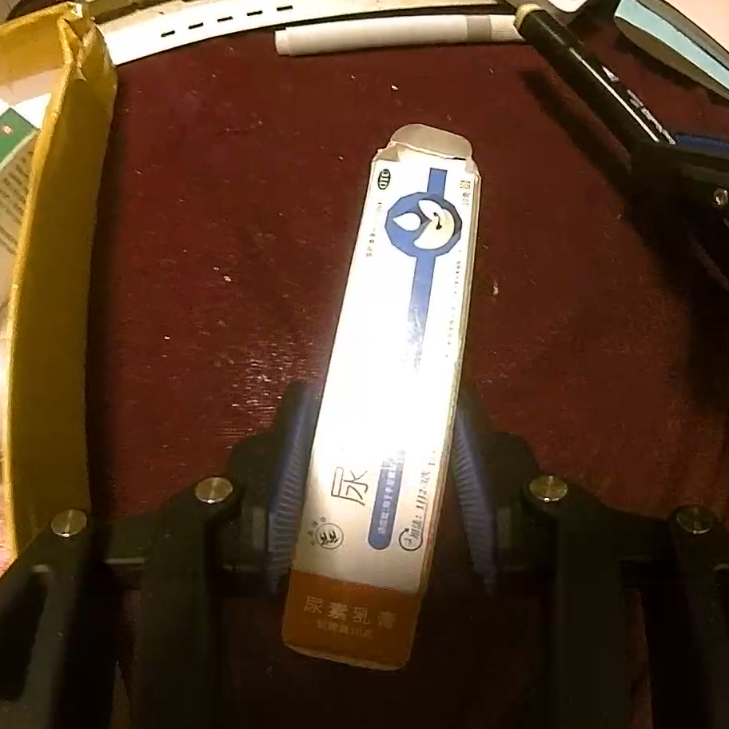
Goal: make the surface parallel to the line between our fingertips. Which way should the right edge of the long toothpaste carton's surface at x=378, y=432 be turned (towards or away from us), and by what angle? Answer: Turn it 3° away from us
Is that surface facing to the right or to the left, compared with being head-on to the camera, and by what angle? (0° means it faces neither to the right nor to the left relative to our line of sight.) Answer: 2° to the left
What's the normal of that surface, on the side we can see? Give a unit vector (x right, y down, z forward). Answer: (-0.07, -0.25, -0.97)
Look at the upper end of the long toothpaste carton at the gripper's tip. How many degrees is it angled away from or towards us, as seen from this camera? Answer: 14° away from us
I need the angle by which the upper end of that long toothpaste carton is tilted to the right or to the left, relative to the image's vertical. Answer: 10° to the right
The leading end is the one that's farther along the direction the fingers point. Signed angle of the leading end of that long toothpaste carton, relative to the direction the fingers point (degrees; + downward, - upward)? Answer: -50
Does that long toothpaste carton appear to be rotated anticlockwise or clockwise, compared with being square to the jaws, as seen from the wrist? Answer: Clockwise
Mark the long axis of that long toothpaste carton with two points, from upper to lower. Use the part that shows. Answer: x=435, y=127 and x=337, y=662
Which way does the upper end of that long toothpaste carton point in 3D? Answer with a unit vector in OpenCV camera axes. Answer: (0.19, -0.95, 0.23)
